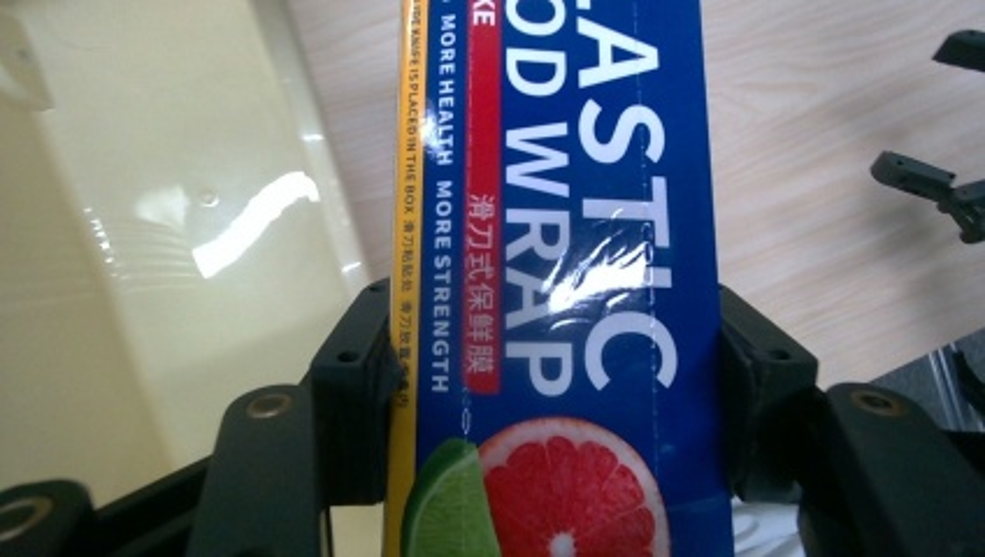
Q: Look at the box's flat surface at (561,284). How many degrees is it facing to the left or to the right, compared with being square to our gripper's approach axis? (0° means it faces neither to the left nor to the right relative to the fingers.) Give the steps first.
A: Normal (right, down, forward): [0.04, -0.16, -0.99]
Fingers: [0.00, -0.30, 0.95]
Result: 2 degrees to the right
